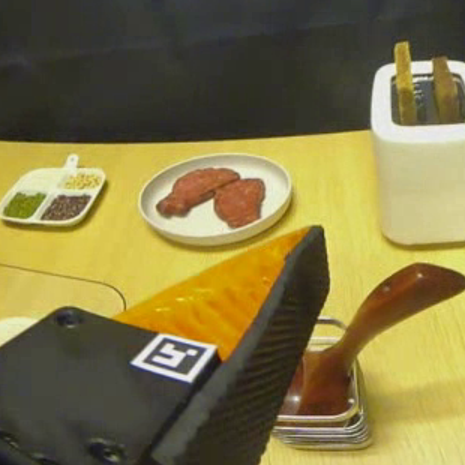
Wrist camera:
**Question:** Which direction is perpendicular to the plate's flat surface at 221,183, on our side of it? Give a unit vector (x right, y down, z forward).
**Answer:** [-0.25, -0.72, -0.64]

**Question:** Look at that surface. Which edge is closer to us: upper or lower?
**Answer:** lower

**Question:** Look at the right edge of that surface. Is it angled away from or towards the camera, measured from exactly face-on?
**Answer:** towards

